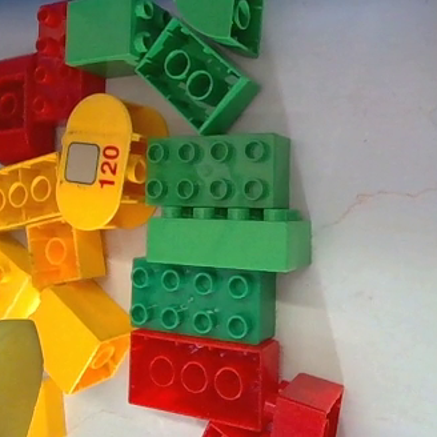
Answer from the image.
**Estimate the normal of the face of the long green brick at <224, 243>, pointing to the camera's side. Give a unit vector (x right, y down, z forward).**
(-0.45, 0.00, -0.89)

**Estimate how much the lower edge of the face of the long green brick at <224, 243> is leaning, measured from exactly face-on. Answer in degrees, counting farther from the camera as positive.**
3

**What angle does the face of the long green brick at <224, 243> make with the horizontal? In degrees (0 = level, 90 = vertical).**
0 deg

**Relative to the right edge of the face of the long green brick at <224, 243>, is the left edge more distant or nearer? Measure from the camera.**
More distant

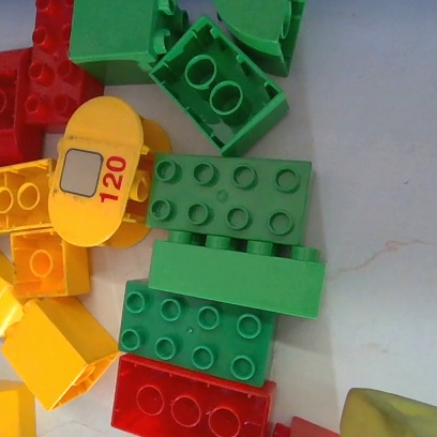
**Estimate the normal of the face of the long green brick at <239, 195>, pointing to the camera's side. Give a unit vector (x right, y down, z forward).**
(-0.25, -0.08, -0.97)

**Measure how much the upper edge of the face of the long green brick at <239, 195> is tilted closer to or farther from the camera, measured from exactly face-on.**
Farther by 8 deg

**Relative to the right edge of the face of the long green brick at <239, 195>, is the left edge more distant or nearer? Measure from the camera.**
More distant

